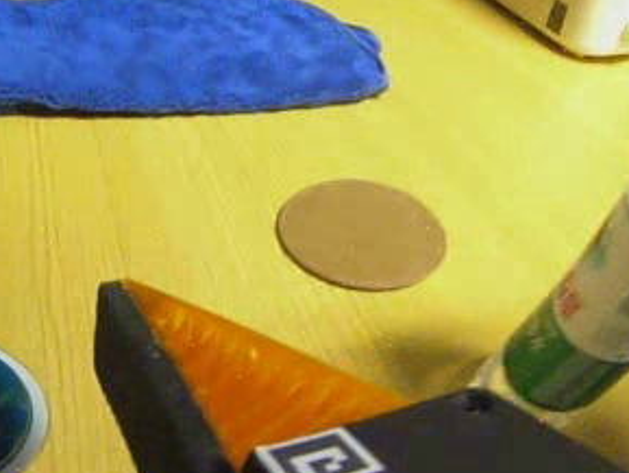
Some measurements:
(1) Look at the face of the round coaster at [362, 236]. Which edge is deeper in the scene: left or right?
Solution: The right edge.
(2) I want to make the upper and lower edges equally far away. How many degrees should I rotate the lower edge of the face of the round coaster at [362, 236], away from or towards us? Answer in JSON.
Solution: {"turn": "away", "degrees": 46}
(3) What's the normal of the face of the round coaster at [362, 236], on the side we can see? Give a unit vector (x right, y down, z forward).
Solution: x=0.26, y=-0.69, z=-0.68
